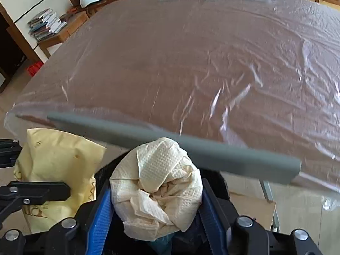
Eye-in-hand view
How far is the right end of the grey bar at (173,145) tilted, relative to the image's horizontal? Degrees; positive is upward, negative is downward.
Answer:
-13
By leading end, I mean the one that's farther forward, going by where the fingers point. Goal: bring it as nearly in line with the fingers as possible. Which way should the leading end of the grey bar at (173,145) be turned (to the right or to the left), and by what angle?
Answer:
Turn it to the right by 64 degrees.
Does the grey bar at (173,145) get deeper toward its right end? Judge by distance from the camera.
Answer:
No.
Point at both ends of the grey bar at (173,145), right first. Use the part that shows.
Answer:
(299,173) and (47,116)
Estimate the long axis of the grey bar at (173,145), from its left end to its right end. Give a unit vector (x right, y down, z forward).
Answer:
x=0.92, y=0.17, z=-0.36
